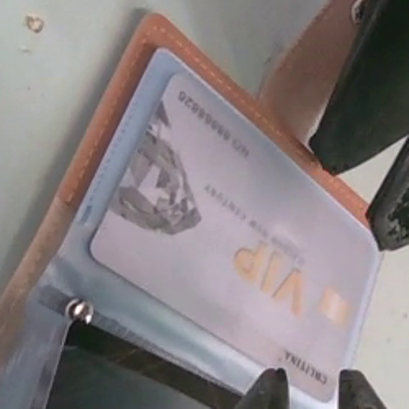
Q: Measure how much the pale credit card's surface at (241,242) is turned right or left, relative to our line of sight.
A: right by 44°
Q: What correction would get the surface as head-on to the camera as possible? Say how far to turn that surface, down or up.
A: turn it down by 14°
